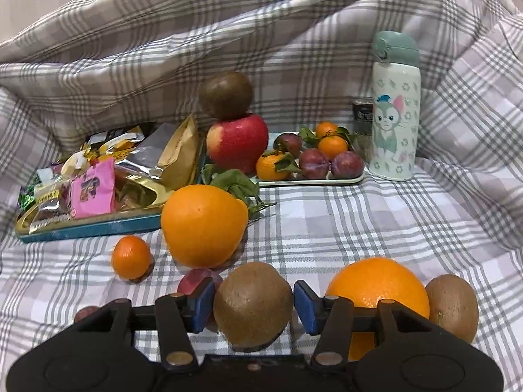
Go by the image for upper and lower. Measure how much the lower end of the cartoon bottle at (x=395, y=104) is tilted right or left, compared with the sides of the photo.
2 degrees left
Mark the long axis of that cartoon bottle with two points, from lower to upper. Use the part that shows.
(x=389, y=180) and (x=394, y=30)
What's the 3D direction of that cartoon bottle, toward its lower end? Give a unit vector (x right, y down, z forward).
x=0.07, y=0.90, z=0.43
